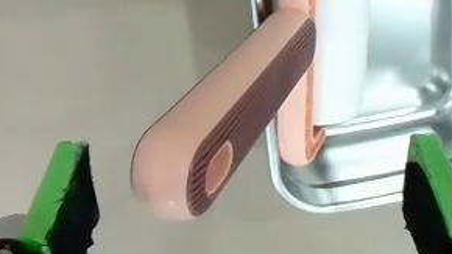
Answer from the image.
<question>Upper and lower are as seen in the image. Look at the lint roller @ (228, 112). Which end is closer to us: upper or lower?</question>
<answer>lower</answer>
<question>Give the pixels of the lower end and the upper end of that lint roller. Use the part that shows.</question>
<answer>(146, 206) and (308, 16)</answer>
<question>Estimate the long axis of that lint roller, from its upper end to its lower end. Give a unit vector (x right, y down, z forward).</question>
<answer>[-0.42, 0.52, -0.74]</answer>
